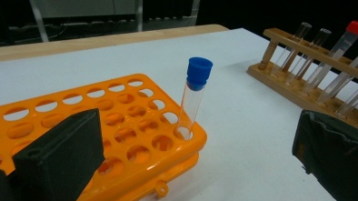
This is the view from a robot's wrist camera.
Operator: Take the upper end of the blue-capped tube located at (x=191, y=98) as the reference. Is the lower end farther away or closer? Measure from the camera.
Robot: Farther away.
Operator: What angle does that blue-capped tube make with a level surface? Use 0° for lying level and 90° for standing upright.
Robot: 88°.
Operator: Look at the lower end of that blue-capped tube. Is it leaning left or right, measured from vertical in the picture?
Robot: Left.
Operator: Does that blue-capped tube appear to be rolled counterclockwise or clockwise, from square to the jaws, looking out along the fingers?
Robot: Clockwise.
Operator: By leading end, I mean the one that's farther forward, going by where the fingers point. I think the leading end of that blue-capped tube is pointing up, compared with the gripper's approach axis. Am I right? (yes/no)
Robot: No.
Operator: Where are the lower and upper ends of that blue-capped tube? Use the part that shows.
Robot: (x=181, y=138) and (x=202, y=57)
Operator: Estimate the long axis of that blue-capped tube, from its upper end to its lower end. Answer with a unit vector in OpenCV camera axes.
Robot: [-0.15, 0.75, 0.64]
